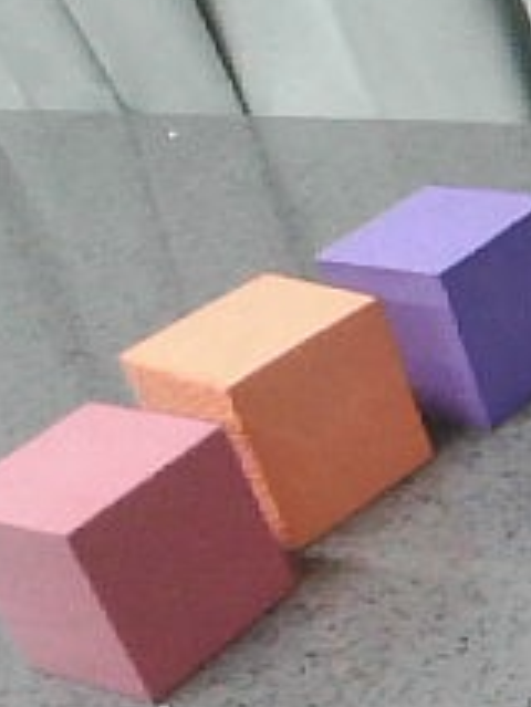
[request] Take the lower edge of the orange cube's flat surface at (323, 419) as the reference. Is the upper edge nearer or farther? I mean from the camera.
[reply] nearer
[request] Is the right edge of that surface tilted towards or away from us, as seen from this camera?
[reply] away
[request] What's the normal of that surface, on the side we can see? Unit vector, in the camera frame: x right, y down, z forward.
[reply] (0.55, 0.14, -0.82)
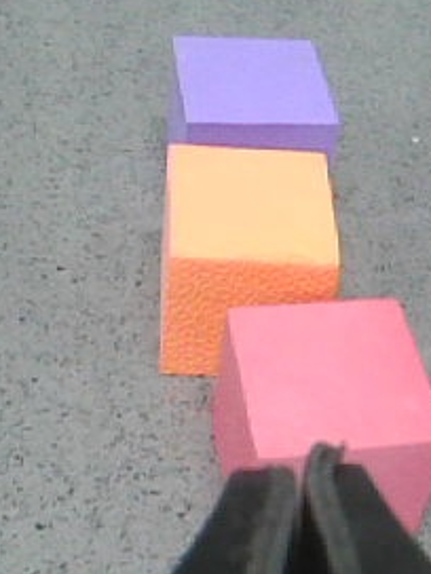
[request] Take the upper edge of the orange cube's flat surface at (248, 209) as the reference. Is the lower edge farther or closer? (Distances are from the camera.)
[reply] closer
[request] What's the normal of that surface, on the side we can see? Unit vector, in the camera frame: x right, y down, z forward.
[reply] (0.07, -0.70, -0.71)
